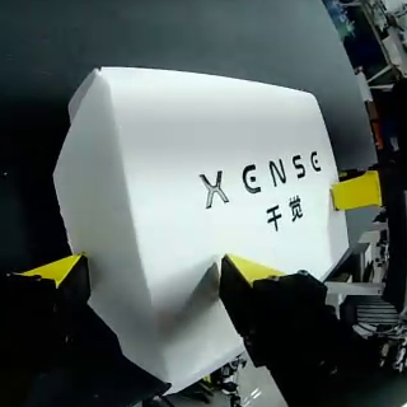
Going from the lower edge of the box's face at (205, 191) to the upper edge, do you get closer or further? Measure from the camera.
Further
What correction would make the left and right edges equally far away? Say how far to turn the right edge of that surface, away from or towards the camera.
Turn it towards the camera by 41 degrees
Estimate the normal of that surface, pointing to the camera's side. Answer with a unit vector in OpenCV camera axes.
x=0.64, y=-0.11, z=-0.76
